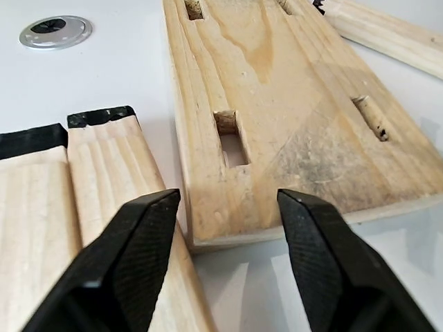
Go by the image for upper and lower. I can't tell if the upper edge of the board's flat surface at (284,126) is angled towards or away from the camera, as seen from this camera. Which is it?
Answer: Away.
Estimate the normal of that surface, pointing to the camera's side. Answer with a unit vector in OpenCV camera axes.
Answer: (0.04, -0.53, -0.84)
